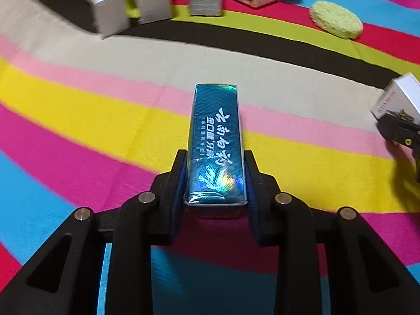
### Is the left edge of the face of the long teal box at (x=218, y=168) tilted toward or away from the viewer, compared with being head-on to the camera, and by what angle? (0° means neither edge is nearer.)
0°

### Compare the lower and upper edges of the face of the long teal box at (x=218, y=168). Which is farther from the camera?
The upper edge

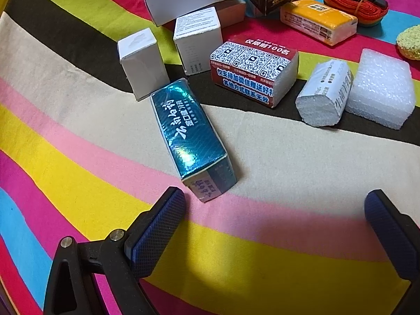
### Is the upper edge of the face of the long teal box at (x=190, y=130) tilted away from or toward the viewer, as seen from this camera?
Away from the viewer

